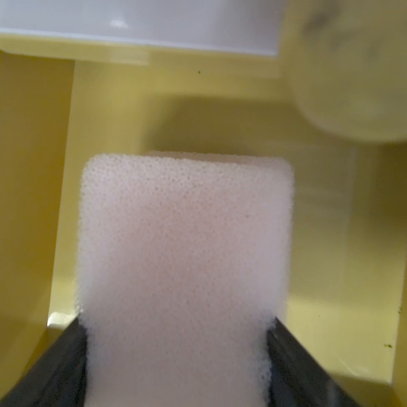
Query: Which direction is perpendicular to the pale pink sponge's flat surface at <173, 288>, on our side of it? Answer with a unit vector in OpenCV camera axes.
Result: x=0.12, y=0.01, z=-0.99
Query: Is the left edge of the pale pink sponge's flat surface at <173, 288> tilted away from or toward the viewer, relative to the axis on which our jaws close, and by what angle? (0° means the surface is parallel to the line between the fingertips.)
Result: 0°.
